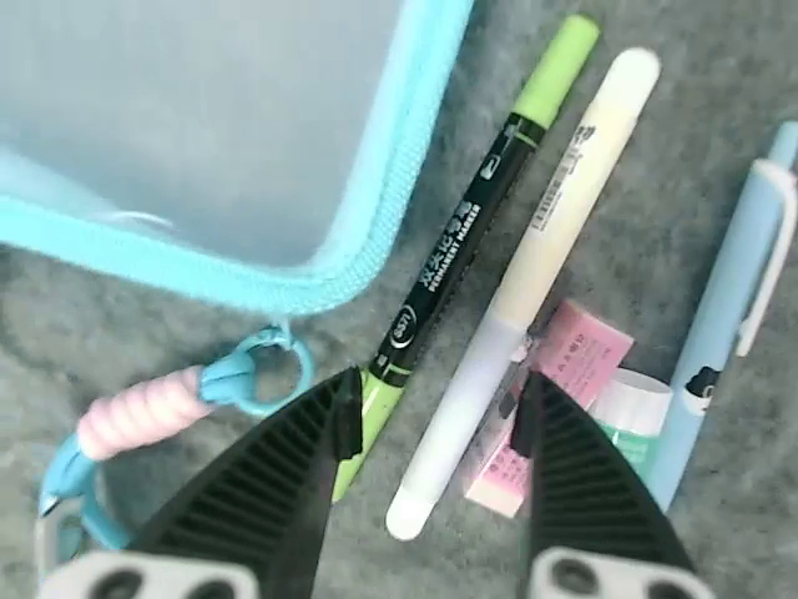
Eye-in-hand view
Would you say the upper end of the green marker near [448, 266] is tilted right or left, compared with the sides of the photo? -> right
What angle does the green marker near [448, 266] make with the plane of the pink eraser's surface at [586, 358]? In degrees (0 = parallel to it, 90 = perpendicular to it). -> 4°
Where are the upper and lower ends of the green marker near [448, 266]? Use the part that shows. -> [580, 14] and [326, 497]
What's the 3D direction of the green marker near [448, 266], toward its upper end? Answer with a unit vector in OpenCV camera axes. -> [0.46, -0.88, -0.13]
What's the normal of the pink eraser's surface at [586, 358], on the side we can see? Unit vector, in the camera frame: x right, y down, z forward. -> [-0.06, 0.19, -0.98]
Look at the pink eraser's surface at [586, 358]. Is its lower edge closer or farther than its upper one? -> farther
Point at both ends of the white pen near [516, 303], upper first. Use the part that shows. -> [647, 50] and [396, 537]
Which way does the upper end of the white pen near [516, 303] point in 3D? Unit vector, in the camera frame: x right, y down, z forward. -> [0.42, -0.89, -0.19]
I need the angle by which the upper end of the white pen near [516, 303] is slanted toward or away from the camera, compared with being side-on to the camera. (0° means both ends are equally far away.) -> toward by 7°
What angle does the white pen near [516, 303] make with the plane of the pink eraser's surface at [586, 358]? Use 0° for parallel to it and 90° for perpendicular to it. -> 1°
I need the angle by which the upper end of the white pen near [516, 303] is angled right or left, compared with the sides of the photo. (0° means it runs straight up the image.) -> right by 27°
